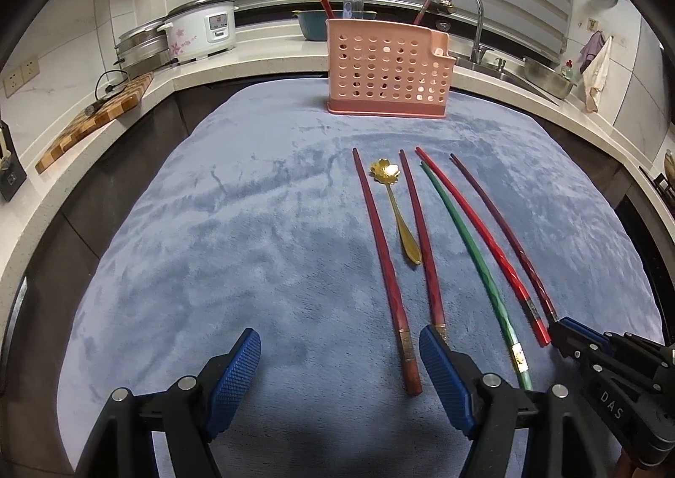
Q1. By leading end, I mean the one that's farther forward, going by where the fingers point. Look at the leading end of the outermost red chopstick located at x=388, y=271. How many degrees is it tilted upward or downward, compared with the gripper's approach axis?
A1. Up by 38 degrees.

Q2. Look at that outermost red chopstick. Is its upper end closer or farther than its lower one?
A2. Farther.

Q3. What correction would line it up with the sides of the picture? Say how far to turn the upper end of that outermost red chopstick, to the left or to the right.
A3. Turn it right by 14 degrees.

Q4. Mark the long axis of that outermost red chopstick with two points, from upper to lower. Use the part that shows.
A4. x=354, y=148 and x=414, y=396

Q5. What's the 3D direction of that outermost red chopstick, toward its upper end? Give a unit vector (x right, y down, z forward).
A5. [-0.10, -0.75, 0.65]

